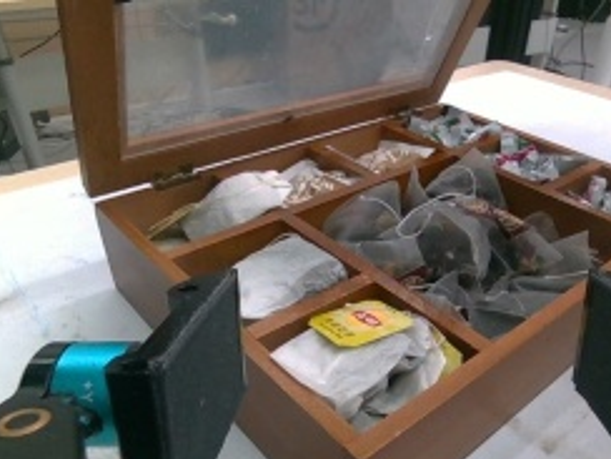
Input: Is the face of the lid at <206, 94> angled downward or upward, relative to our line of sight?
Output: Down.
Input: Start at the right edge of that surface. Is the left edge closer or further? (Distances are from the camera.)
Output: Closer.
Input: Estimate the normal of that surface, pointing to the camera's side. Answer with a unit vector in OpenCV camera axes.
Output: [0.60, 0.63, -0.49]
